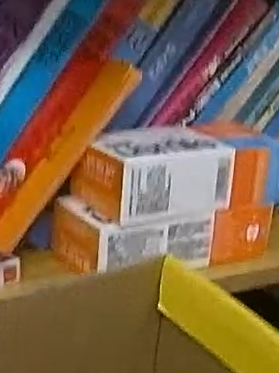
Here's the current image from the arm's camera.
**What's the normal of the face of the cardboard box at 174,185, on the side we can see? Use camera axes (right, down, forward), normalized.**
x=0.63, y=0.28, z=-0.73

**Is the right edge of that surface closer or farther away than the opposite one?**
Farther away

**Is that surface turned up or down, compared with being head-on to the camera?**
Down

